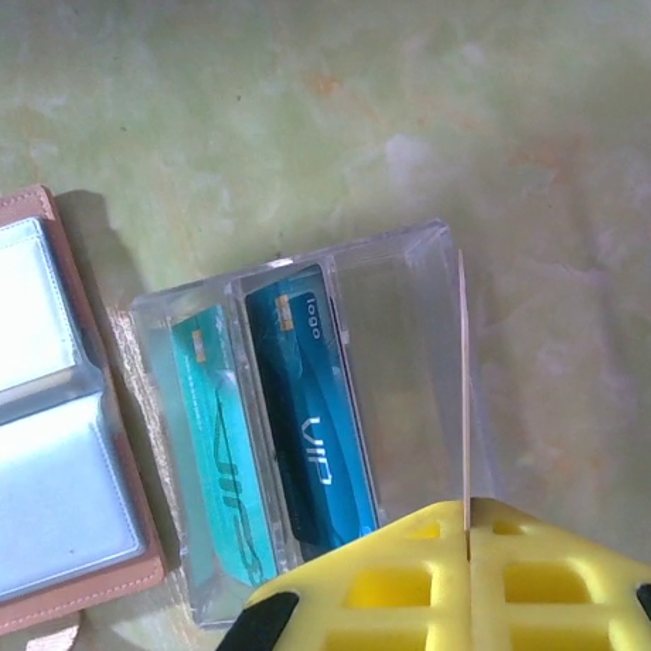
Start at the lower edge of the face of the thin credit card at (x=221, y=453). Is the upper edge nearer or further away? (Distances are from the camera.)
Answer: Nearer
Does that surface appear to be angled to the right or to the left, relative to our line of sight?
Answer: To the left
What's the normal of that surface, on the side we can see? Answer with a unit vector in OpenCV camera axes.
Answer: [-0.85, 0.15, -0.51]
